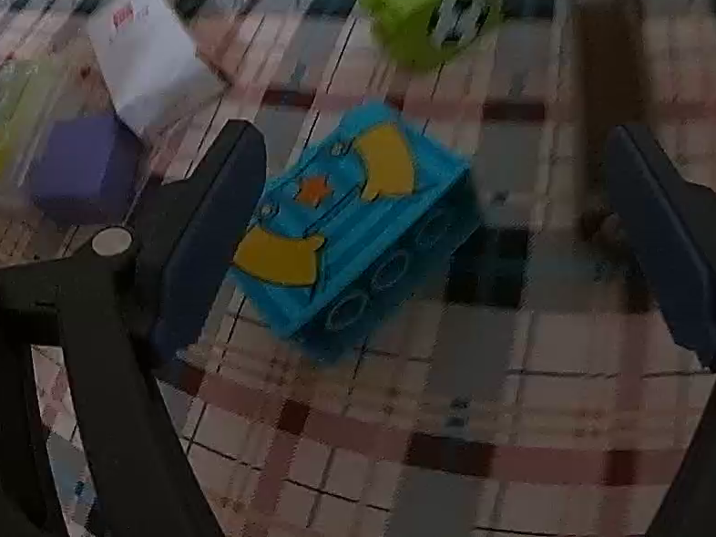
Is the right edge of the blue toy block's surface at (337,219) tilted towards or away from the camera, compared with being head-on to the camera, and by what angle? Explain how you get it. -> Normal (right, down, forward): (-0.30, -0.37, -0.88)
Result: towards the camera by 21°
